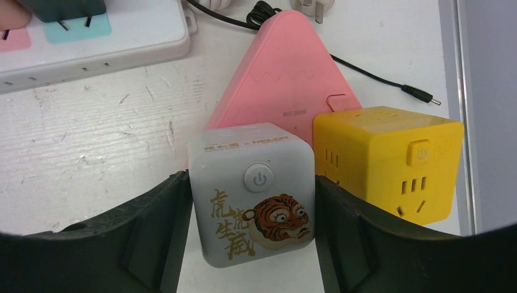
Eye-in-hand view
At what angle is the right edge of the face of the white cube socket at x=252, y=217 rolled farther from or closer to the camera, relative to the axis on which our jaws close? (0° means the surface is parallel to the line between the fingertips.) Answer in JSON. {"direction": "farther", "degrees": 12}
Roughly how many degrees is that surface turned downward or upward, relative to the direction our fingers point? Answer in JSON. {"direction": "up", "degrees": 41}
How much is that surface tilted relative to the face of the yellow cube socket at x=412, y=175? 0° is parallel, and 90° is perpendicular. 5°
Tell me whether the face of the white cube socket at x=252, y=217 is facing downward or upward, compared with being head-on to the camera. down
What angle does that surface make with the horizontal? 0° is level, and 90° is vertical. 6°
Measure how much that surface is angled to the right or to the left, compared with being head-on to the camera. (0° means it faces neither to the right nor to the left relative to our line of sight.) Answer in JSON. {"direction": "right", "degrees": 13}
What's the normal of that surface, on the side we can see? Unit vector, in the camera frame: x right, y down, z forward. x=0.22, y=0.15, z=-0.96
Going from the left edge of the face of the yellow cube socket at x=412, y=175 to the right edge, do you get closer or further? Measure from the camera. further
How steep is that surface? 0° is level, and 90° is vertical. 11°
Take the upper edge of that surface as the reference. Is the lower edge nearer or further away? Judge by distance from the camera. further away
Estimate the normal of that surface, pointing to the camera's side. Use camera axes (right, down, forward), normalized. x=0.24, y=0.23, z=-0.94
